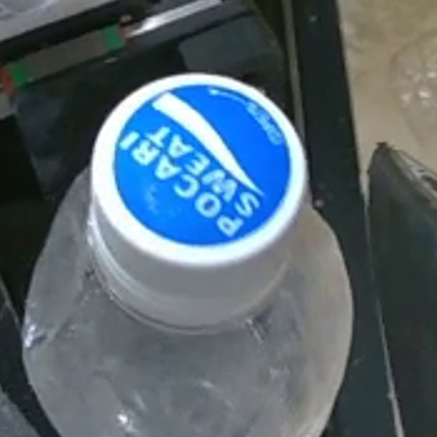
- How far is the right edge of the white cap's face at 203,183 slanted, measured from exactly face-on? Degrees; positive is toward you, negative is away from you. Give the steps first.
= Normal (right, down, forward): (0.07, -0.32, -0.94)
Result: -3
